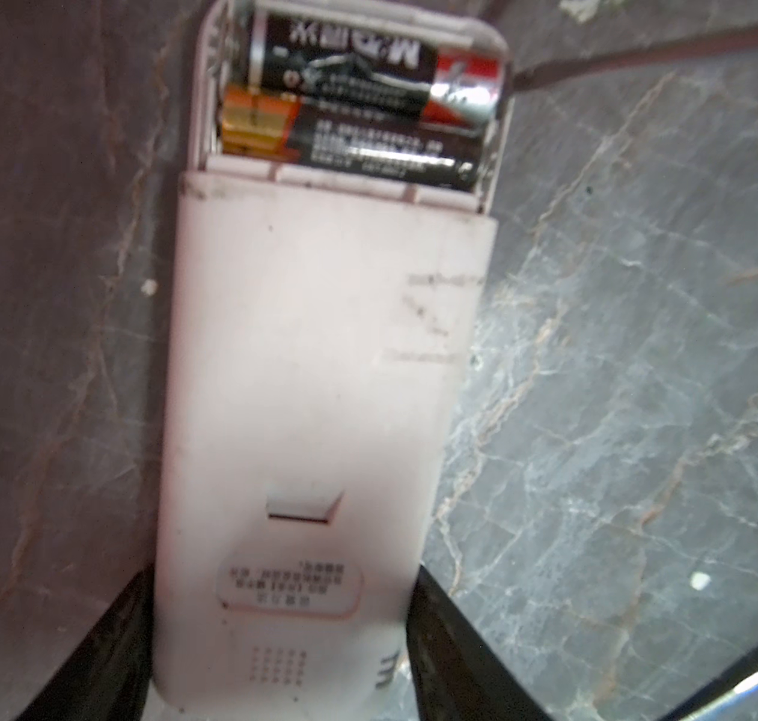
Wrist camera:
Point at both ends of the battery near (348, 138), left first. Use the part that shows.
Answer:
(220, 111) and (481, 166)
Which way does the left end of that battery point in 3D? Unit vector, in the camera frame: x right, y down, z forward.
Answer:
[-0.94, -0.15, -0.31]
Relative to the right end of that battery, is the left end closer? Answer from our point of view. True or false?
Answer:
true
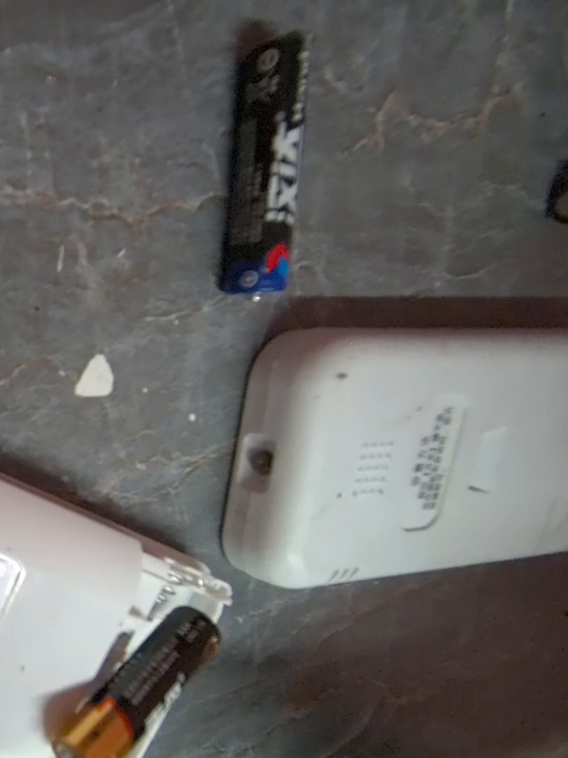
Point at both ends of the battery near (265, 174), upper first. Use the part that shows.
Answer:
(276, 37) and (256, 294)
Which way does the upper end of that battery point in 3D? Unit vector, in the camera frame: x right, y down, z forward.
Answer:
[0.03, -1.00, -0.09]
